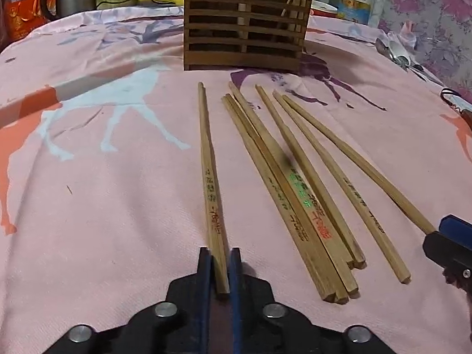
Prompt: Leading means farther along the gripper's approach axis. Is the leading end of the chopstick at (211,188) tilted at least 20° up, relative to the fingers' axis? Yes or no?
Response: yes

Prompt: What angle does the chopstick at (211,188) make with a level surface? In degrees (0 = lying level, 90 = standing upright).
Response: 1°

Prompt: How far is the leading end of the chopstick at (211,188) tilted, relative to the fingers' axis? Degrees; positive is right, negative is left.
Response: -6

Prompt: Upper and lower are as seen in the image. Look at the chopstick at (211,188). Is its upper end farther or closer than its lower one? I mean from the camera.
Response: farther

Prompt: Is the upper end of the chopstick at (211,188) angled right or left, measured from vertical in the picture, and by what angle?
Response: 6° left

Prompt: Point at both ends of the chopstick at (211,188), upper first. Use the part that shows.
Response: (200,82) and (223,294)

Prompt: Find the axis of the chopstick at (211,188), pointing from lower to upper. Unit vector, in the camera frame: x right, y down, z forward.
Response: [-0.14, -0.67, 0.73]

